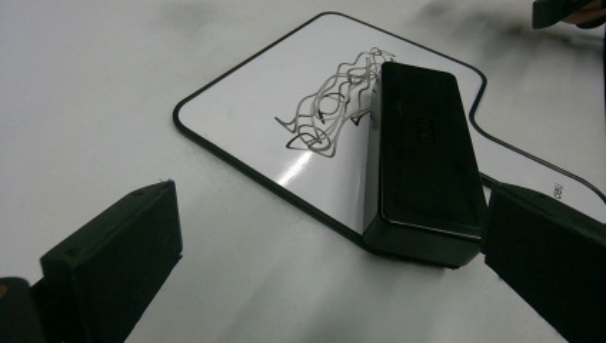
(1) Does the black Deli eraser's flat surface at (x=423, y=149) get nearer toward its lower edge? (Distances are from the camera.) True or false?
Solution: True
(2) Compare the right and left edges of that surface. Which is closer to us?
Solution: Left
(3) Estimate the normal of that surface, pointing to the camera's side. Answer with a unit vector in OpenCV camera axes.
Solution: [0.11, -0.62, -0.77]
